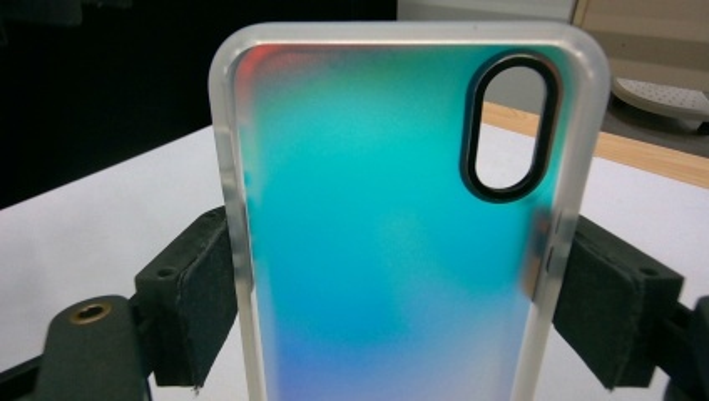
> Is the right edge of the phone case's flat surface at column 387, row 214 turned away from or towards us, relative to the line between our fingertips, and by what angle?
2° towards us
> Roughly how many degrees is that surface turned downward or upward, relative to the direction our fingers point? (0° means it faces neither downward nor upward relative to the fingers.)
7° downward
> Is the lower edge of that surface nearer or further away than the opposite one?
Further away
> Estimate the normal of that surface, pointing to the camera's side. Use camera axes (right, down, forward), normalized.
[-0.02, 0.41, -0.91]
